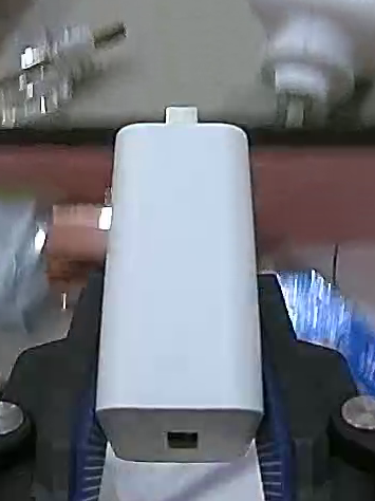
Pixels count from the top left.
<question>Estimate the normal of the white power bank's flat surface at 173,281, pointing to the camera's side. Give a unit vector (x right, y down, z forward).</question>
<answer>x=-0.07, y=-0.47, z=-0.88</answer>
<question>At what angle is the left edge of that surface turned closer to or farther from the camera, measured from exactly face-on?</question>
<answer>farther by 5 degrees</answer>
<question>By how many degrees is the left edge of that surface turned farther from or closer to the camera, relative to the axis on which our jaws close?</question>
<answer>farther by 5 degrees</answer>
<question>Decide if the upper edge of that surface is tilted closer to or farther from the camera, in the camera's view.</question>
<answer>farther</answer>
